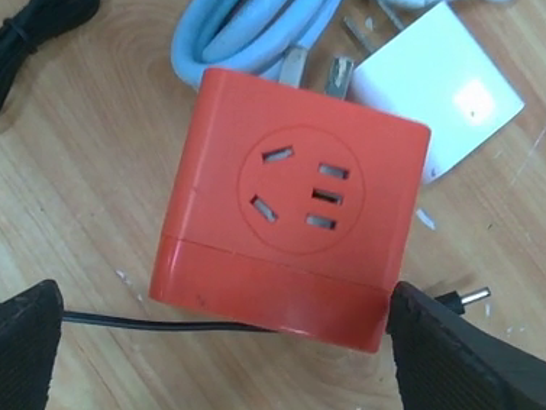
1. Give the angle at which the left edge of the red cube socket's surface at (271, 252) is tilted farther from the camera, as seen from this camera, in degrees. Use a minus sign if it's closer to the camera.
-8
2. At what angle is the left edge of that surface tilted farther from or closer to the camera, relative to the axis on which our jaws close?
closer by 6 degrees
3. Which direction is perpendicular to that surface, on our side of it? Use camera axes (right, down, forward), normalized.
x=0.14, y=-0.06, z=-0.99
